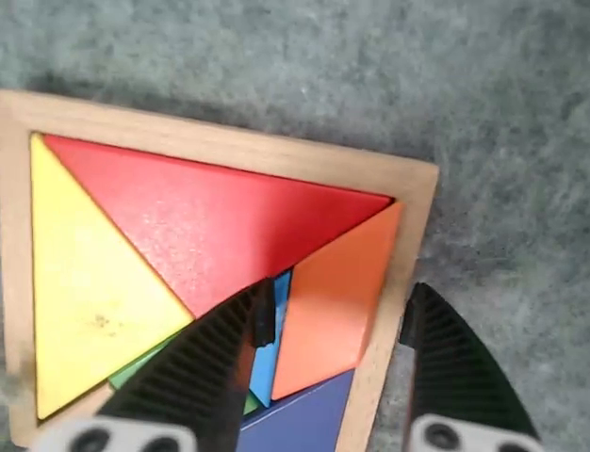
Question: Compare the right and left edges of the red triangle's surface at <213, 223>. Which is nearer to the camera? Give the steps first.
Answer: Normal (right, down, forward): [-0.10, 0.30, -0.95]
Result: right

